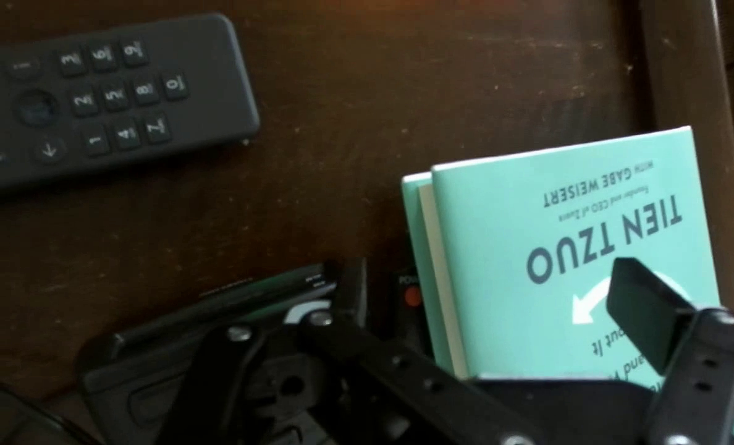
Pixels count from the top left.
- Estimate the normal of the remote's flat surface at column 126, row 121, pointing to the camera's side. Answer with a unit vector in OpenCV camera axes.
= x=0.23, y=0.01, z=-0.97
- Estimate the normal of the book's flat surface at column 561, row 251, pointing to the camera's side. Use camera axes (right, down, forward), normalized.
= x=0.38, y=-0.05, z=-0.92
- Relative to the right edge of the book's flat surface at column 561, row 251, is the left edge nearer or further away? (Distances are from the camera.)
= Nearer.
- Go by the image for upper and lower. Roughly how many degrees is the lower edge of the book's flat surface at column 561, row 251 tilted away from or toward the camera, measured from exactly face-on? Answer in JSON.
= {"direction": "none", "degrees": 0}
